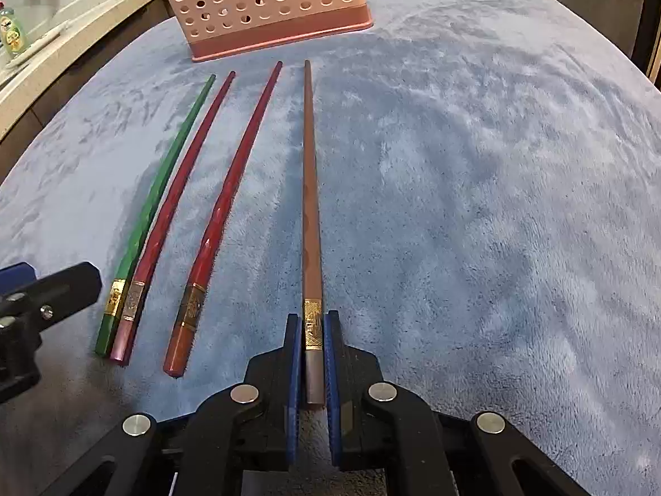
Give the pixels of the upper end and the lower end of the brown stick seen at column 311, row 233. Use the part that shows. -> column 307, row 60 and column 315, row 406
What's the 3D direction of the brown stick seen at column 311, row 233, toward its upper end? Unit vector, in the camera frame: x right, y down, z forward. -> x=-0.05, y=-0.81, z=0.58
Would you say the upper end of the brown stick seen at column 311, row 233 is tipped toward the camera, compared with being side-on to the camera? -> No
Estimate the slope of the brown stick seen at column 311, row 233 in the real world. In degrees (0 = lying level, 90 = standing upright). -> 1°
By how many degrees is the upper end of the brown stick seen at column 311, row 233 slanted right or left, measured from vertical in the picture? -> Left by 1°
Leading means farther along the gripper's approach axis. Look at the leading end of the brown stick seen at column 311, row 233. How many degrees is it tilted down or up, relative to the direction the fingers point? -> Up by 38°
